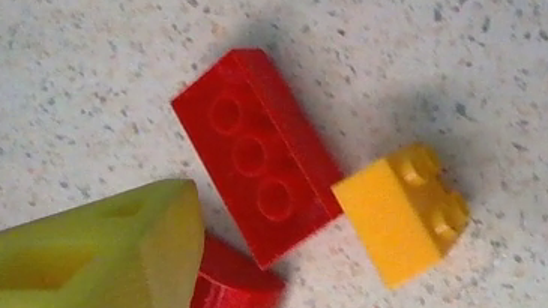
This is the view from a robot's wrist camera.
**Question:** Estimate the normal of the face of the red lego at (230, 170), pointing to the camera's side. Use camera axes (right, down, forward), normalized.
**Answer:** x=-0.48, y=0.13, z=-0.87

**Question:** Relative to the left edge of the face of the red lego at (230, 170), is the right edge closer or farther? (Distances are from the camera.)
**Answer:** Closer.

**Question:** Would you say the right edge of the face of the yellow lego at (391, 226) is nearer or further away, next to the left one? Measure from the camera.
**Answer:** Nearer.

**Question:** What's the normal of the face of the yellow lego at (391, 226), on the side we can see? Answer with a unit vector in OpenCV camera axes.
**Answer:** x=-0.50, y=0.15, z=-0.85

